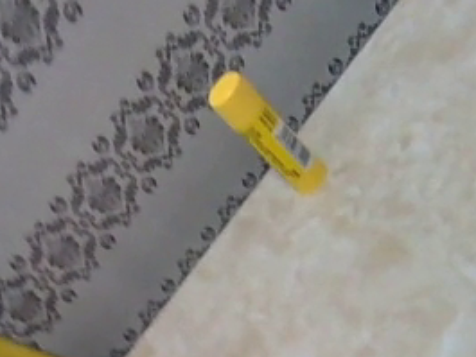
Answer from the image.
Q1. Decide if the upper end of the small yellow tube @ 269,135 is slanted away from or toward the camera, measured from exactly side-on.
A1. toward the camera

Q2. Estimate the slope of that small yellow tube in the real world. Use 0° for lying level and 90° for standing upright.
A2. 89 degrees

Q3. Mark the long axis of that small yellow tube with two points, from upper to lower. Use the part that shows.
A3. 217,82 and 319,186

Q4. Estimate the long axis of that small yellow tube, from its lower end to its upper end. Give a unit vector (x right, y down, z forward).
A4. x=-0.64, y=-0.56, z=-0.52

